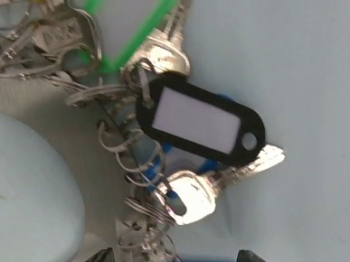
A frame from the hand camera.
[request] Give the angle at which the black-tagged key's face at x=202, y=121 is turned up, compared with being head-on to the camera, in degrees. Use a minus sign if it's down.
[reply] -8
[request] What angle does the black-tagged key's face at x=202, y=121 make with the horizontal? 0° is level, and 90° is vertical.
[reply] 5°
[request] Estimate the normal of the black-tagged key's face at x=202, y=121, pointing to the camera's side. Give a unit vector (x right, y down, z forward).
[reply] x=-0.04, y=0.17, z=-0.99
